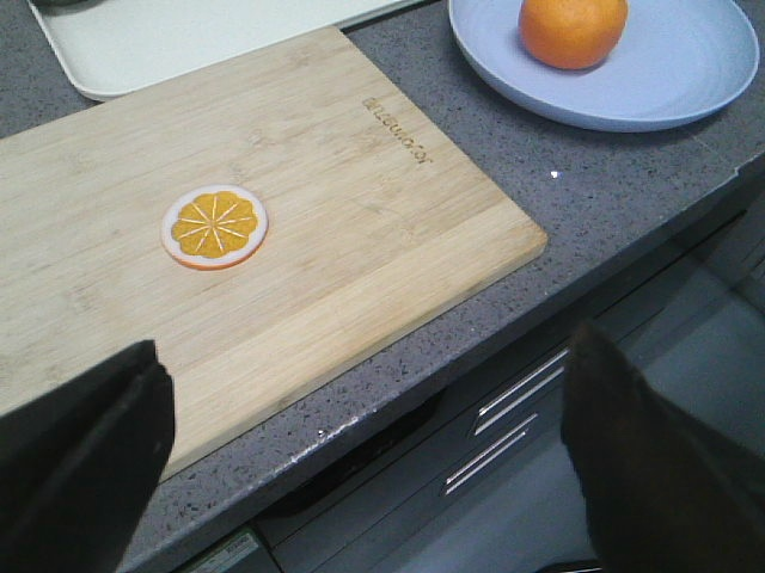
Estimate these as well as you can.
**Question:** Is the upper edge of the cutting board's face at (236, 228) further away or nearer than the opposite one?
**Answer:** Further away

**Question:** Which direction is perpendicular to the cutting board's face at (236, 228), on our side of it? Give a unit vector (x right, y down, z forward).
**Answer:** (0.05, -0.53, -0.84)

